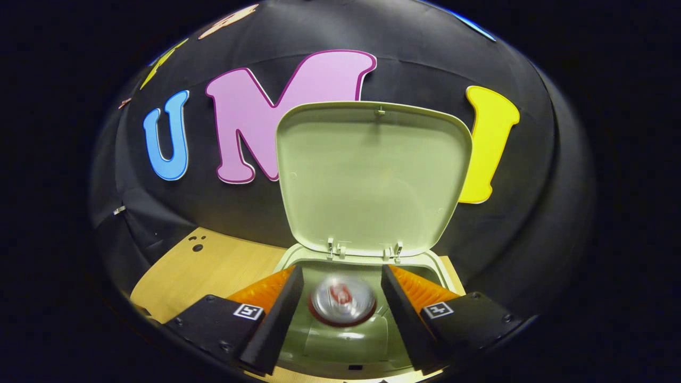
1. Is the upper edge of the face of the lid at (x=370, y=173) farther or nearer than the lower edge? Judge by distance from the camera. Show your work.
Normal (right, down, forward): [-0.10, 0.42, -0.90]
Result: Nearer
